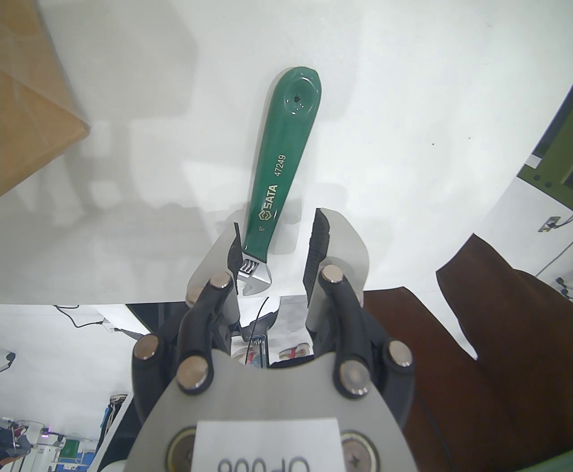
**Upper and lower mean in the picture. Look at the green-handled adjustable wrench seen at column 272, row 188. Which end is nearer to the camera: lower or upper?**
Upper

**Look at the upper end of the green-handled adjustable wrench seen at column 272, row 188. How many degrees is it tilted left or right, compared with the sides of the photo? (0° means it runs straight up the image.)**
13 degrees right

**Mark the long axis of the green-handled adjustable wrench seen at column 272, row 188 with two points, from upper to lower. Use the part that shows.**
column 301, row 66 and column 246, row 295

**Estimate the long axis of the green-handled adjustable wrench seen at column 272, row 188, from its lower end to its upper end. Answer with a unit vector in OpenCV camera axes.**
x=0.24, y=-0.72, z=-0.65

